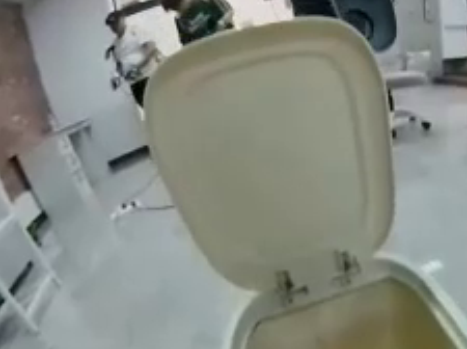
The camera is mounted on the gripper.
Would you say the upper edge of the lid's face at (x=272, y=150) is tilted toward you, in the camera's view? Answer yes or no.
yes
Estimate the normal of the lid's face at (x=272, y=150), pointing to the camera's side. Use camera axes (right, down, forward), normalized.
[-0.07, 0.35, -0.93]
